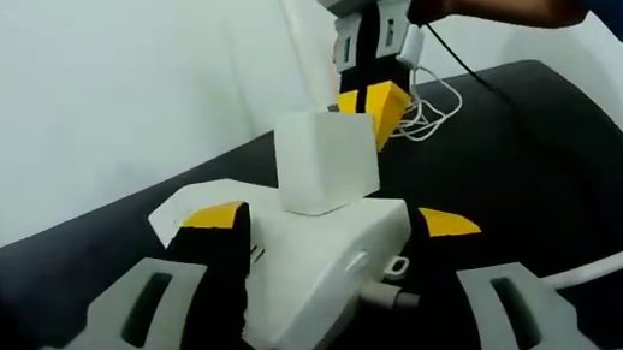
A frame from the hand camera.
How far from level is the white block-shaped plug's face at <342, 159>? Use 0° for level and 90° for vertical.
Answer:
89 degrees
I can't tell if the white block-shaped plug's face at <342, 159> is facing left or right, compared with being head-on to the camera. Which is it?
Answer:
right
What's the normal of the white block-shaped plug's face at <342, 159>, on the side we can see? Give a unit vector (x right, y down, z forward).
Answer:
x=0.66, y=0.08, z=-0.75
